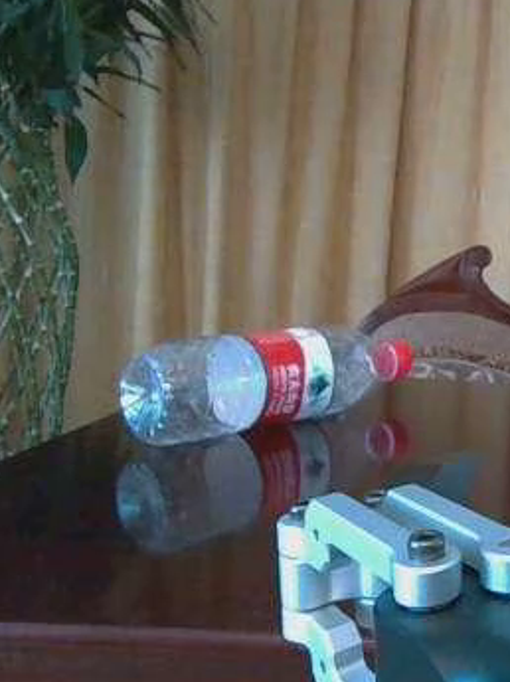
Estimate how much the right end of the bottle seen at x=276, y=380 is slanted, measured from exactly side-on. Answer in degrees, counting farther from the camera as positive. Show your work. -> Ends: right x=412, y=360; left x=120, y=402
Axis, left to right (right, down, forward): x=0.84, y=-0.07, z=0.54
Result: 35
